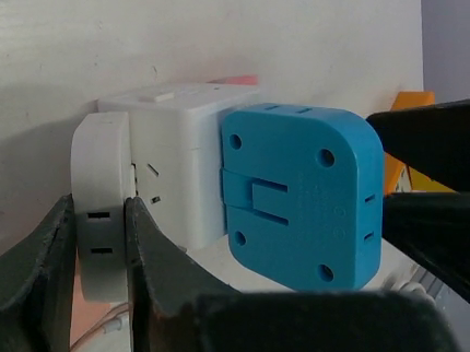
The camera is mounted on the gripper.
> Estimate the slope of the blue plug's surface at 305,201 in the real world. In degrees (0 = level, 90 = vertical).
84 degrees.
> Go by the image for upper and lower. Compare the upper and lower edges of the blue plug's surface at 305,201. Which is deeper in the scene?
Lower.
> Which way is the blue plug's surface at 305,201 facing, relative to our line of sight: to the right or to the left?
Left.
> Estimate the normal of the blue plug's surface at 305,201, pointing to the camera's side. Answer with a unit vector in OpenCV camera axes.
[-0.66, 0.26, -0.70]
